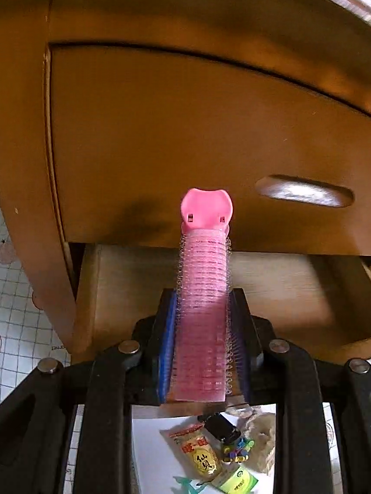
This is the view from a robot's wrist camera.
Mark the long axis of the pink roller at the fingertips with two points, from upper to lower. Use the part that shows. <206, 189> and <200, 401>
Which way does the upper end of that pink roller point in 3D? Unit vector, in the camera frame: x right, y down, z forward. (0.05, -0.93, 0.36)
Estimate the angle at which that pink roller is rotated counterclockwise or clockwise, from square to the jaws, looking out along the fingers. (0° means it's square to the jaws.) Clockwise by 2°.
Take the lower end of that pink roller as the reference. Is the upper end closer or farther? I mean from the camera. Farther.
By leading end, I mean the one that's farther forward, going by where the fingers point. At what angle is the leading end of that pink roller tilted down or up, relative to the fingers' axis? Up by 49°.
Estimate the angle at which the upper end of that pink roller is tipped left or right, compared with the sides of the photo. Right by 1°.
